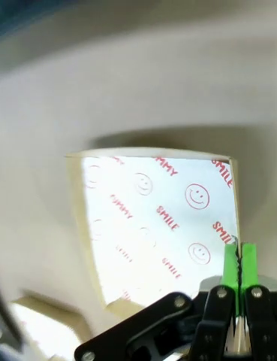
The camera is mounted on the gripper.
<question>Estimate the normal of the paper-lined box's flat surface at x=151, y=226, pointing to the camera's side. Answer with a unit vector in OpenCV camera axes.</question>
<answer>[-0.53, 0.30, -0.80]</answer>
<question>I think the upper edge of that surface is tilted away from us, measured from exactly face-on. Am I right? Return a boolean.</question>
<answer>false</answer>
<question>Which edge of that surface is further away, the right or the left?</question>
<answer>the left edge</answer>
